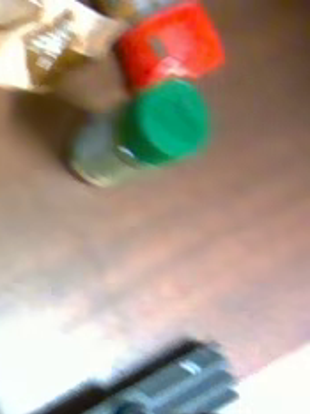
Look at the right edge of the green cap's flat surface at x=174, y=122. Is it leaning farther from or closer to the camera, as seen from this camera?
Farther from the camera.
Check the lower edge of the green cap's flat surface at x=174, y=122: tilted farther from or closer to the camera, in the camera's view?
Closer to the camera.
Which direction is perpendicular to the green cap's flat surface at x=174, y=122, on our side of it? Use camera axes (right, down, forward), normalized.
x=0.68, y=-0.22, z=-0.69
